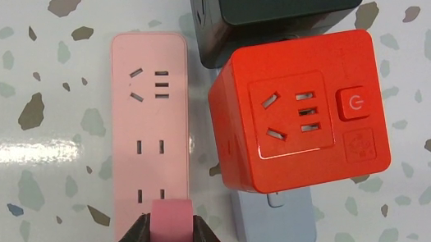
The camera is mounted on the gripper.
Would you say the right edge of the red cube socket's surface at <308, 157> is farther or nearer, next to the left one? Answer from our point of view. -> farther
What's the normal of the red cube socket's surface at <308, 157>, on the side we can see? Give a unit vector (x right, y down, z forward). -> [0.15, -0.16, -0.98]
